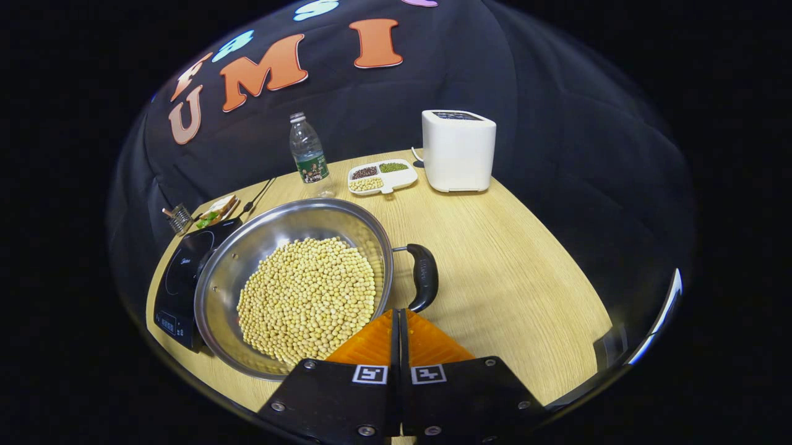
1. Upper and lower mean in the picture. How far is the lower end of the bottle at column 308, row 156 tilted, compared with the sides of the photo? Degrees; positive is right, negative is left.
18
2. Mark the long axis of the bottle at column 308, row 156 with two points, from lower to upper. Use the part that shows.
column 324, row 199 and column 296, row 113
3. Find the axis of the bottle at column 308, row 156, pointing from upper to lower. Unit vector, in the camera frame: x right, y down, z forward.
x=0.15, y=0.81, z=0.56
